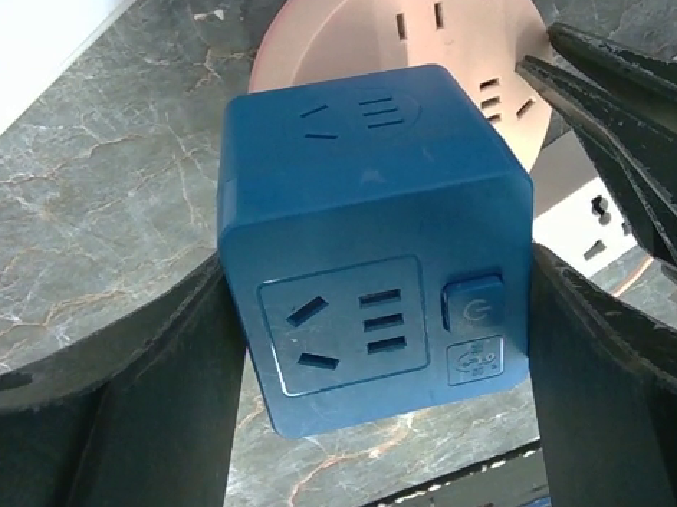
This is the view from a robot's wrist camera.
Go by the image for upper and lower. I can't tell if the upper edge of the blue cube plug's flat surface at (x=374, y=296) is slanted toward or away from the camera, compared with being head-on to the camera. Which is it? toward
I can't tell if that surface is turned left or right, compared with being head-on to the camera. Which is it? right
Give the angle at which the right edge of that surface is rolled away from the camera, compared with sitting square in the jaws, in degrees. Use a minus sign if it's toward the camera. 10
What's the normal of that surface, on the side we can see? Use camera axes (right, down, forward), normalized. x=0.10, y=0.53, z=-0.84
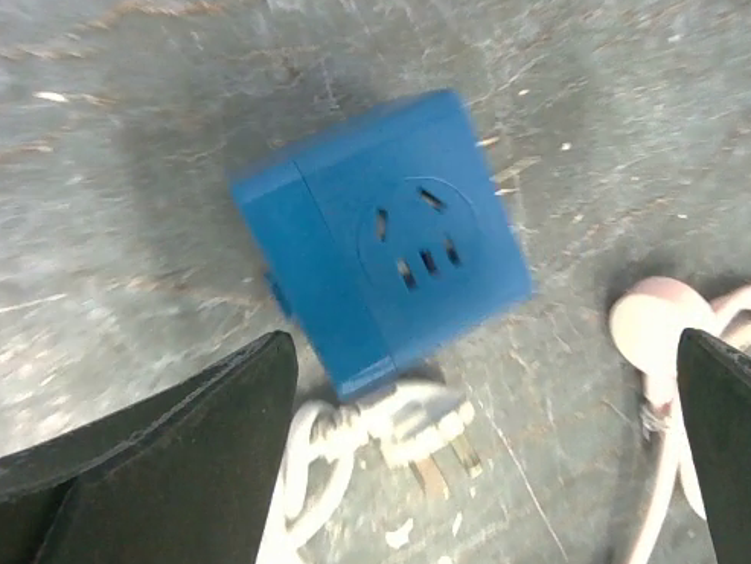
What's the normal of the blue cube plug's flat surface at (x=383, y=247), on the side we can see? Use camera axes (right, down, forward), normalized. x=0.23, y=0.19, z=-0.95
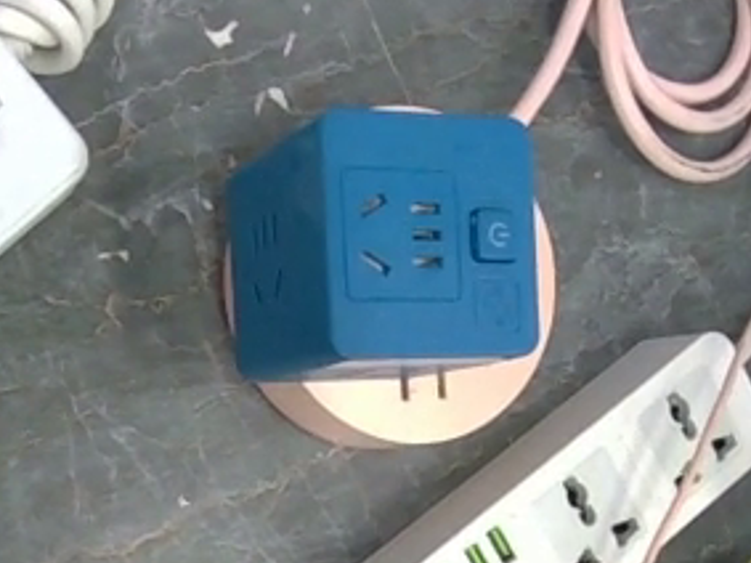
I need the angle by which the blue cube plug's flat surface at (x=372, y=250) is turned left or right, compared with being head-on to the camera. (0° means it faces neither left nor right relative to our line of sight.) right by 28 degrees
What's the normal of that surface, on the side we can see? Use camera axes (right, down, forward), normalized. x=0.47, y=-0.17, z=-0.87
